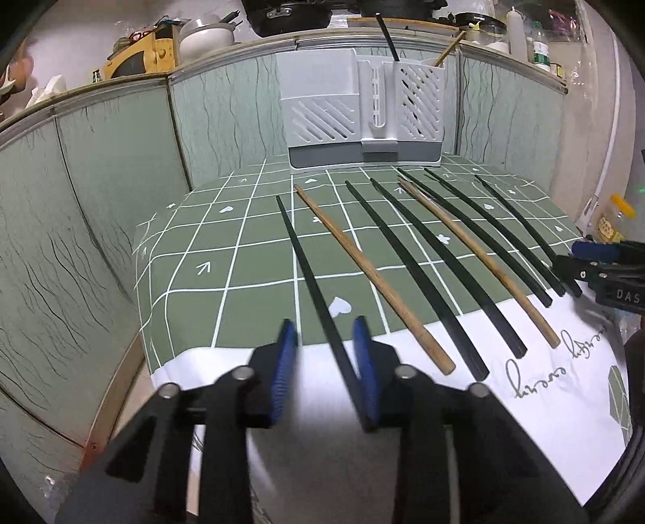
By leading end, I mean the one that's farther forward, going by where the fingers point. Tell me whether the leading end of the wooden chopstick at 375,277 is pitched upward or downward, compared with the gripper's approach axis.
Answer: up
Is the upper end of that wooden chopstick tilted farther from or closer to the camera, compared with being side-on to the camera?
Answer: farther
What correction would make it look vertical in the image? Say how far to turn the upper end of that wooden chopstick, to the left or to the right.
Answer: turn it right by 40 degrees
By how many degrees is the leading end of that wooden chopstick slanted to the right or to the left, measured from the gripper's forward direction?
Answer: left by 24 degrees
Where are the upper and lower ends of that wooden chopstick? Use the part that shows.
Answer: 294,185 and 451,372
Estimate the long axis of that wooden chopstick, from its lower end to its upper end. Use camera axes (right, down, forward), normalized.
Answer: (-0.38, -0.57, 0.73)
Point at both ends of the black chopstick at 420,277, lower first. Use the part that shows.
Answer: 484,379 and 345,181
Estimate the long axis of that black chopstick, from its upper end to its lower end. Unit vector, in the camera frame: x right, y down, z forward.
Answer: (0.22, 0.62, -0.75)
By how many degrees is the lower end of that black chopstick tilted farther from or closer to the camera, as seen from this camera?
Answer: closer by 46 degrees
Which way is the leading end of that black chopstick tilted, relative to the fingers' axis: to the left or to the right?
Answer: left
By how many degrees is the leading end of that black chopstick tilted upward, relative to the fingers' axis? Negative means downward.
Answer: 25
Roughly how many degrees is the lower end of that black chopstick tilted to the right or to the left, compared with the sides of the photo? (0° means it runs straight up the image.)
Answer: right by 35 degrees
